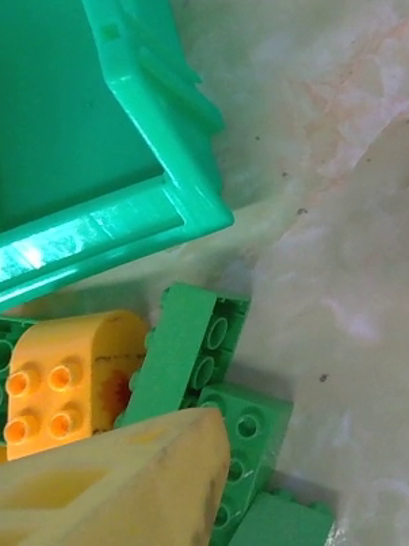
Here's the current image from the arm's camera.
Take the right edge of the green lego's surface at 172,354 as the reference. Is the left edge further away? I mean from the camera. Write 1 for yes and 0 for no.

1

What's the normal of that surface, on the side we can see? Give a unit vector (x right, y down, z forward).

(-0.45, -0.12, -0.88)

